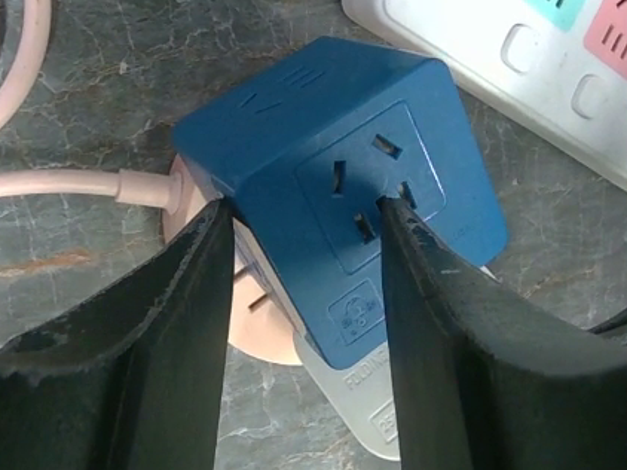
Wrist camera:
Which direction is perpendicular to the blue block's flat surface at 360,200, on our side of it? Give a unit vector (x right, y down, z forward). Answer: [0.38, 0.37, -0.85]
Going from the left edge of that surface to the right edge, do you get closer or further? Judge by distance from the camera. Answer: Further.
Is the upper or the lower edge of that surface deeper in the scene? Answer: Lower.
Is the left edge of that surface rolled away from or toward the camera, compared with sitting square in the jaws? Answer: Toward.
